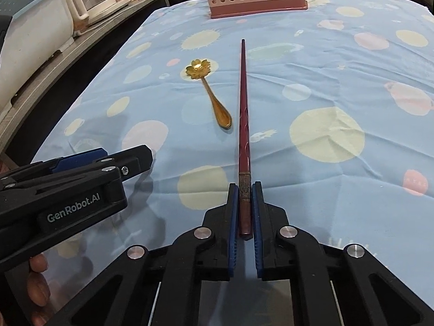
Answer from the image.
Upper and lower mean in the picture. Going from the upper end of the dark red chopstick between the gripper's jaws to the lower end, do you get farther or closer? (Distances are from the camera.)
Closer.

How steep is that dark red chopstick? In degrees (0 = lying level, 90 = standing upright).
1°.

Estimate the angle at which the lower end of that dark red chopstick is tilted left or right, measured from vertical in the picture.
1° right.

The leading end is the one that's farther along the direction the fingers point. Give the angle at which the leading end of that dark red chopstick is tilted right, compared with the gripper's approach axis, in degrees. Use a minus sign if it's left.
-1

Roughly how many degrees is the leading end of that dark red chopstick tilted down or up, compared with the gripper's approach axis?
33° up.

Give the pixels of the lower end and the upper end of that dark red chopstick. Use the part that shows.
column 245, row 240 and column 242, row 39

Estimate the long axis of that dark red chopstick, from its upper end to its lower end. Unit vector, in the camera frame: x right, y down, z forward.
[-0.07, 0.82, -0.57]

